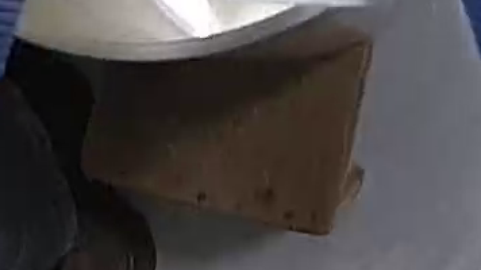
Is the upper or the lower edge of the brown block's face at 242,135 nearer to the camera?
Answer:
Upper.
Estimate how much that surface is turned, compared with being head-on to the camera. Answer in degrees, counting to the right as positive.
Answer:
-12
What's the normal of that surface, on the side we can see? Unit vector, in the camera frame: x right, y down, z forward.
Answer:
(-0.21, 0.16, -0.97)
